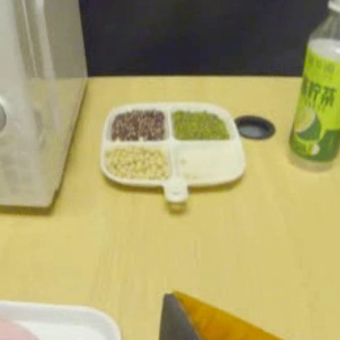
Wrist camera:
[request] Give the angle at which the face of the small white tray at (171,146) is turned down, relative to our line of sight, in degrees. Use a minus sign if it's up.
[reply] -53
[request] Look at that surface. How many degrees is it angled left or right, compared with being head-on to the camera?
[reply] 0 degrees
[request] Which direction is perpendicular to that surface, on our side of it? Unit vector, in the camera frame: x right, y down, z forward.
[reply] x=0.00, y=-0.75, z=-0.66
